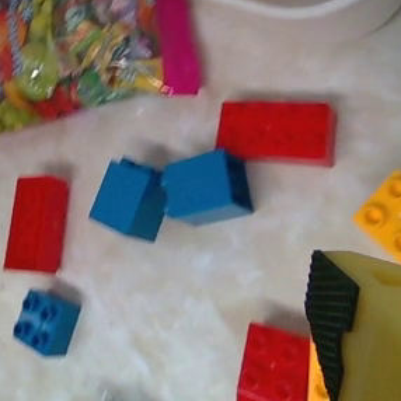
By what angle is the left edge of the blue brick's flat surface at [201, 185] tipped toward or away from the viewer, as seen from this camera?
27° away from the viewer
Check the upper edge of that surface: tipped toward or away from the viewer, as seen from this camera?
away from the viewer
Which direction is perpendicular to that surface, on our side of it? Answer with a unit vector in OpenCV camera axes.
(-0.44, -0.16, -0.88)
